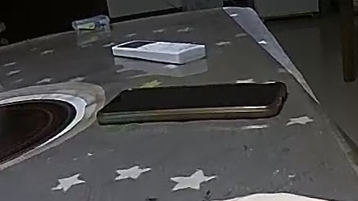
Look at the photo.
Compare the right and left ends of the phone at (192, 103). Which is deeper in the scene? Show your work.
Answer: Ends: left (97, 109); right (287, 99)
Axis, right to left (right, down, forward): [-0.96, 0.05, 0.29]
Result: the left end
